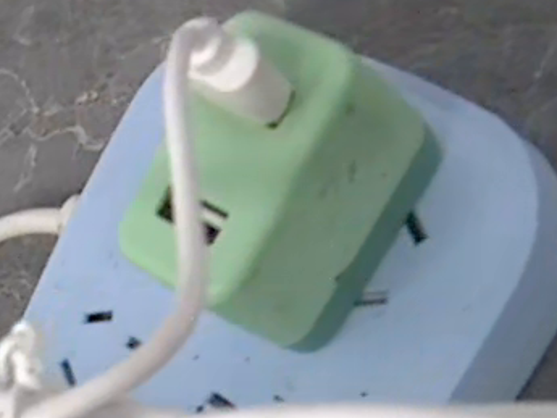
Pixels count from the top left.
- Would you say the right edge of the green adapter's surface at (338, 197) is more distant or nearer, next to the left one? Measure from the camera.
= More distant
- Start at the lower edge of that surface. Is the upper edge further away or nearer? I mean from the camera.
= Nearer
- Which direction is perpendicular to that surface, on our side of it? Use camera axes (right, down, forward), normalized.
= (0.77, 0.36, -0.53)
